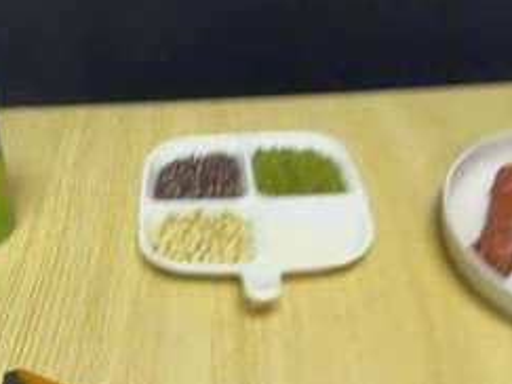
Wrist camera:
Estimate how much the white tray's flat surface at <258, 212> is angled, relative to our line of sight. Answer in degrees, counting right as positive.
1
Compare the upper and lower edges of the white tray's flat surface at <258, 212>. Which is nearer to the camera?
The lower edge
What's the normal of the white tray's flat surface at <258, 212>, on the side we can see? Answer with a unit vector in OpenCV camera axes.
x=0.00, y=-0.79, z=-0.61
